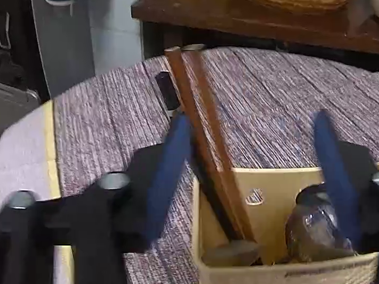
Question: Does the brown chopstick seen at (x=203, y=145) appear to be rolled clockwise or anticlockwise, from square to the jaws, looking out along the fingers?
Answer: Anticlockwise

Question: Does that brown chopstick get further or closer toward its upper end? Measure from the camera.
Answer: Closer

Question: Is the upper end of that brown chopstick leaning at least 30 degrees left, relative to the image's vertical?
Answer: Nope

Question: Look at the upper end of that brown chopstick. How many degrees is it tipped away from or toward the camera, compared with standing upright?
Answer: 17 degrees away from the camera

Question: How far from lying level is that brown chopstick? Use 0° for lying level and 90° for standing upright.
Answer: 64 degrees

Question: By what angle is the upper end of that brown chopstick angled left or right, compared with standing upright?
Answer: 21 degrees left

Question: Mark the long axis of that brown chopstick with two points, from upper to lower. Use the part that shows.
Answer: (x=171, y=47) and (x=240, y=240)

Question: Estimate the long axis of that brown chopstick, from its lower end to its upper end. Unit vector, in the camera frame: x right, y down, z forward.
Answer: x=-0.30, y=-0.84, z=-0.45

